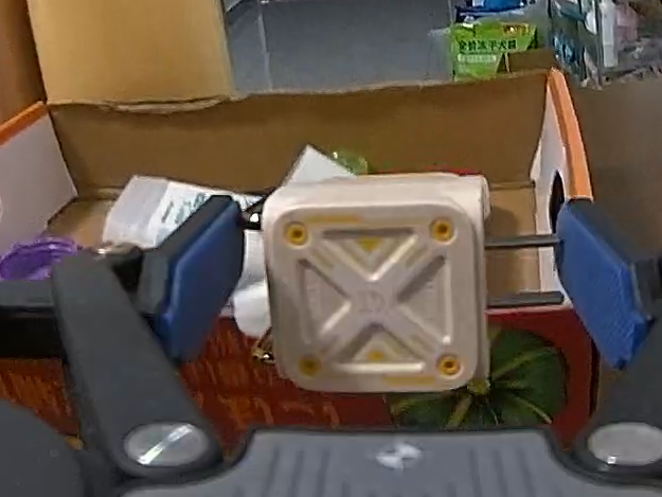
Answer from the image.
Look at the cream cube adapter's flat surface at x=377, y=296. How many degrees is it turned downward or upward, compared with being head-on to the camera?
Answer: 15° down
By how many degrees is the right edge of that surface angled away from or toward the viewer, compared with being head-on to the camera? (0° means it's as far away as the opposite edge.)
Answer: 6° toward
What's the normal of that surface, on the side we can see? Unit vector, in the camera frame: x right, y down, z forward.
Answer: (-0.15, 0.20, -0.97)
